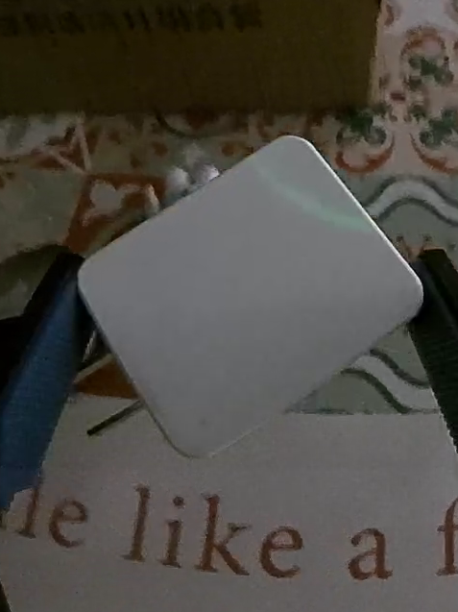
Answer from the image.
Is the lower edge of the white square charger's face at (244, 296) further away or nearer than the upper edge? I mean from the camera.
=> nearer
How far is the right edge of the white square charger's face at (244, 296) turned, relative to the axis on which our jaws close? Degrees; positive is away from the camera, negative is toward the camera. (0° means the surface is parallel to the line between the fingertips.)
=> -3
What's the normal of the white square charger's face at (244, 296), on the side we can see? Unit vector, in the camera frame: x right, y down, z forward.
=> [-0.07, -0.27, -0.96]
